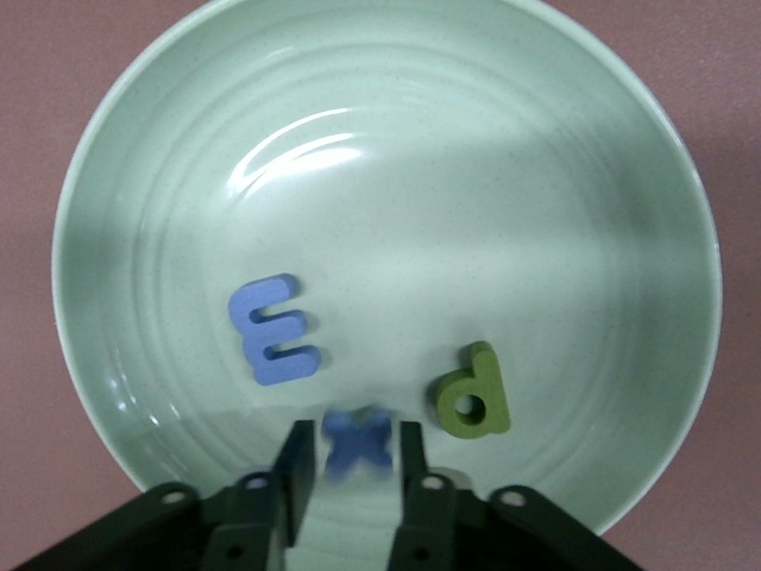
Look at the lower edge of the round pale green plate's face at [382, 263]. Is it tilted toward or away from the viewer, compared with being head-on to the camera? away from the viewer
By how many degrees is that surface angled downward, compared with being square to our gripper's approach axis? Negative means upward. 11
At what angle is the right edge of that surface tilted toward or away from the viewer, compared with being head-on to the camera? toward the viewer by 6°
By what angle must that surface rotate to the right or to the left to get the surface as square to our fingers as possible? turn it to the right by 6°
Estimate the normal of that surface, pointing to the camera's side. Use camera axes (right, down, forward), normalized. [-0.10, 0.27, -0.96]
